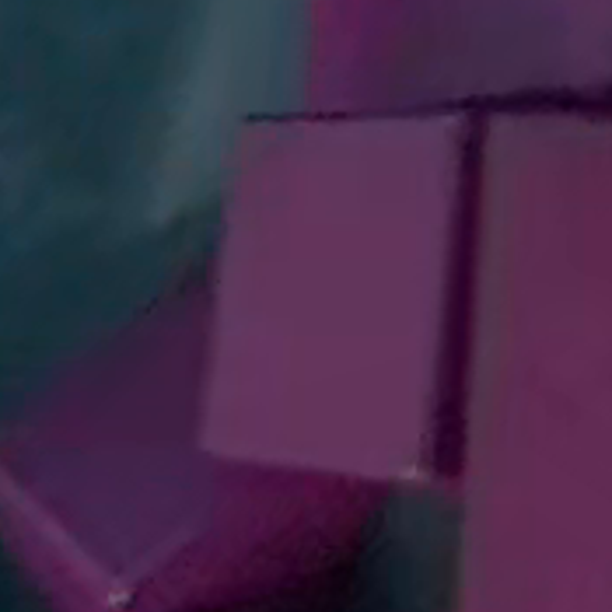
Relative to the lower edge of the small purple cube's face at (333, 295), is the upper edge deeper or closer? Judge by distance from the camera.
deeper
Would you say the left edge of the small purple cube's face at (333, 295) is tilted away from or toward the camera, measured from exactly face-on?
away from the camera
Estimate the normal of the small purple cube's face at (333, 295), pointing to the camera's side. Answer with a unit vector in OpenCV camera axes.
[-0.71, -0.17, -0.68]
